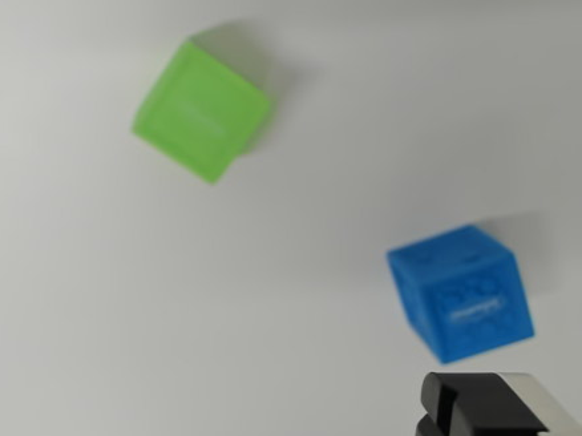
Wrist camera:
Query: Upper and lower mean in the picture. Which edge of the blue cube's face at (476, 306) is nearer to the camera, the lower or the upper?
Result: The upper edge.
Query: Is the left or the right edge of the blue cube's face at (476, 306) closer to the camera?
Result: The left edge.
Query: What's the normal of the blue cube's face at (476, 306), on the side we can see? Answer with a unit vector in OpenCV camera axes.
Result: (0.14, 0.32, -0.94)
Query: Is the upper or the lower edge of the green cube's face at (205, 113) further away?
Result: The lower edge.
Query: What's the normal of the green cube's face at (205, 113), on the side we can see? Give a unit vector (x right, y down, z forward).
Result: (0.19, 0.29, -0.94)
